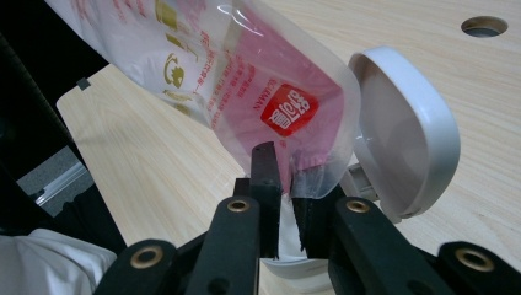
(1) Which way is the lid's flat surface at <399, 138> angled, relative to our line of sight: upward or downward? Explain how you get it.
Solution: Normal (right, down, forward): (-0.96, 0.26, 0.11)
Result: down
